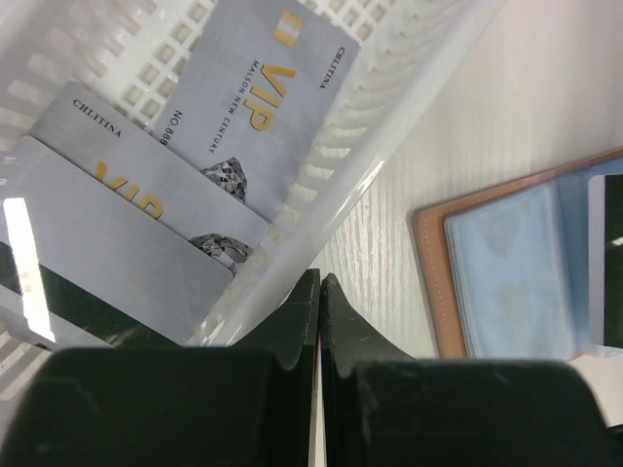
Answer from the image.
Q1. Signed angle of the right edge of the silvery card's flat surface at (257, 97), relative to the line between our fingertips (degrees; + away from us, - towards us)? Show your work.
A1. Normal (right, down, forward): (0.28, 0.13, -0.95)
Line between the fingertips: (1.00, 0.00, -0.03)
Result: 18

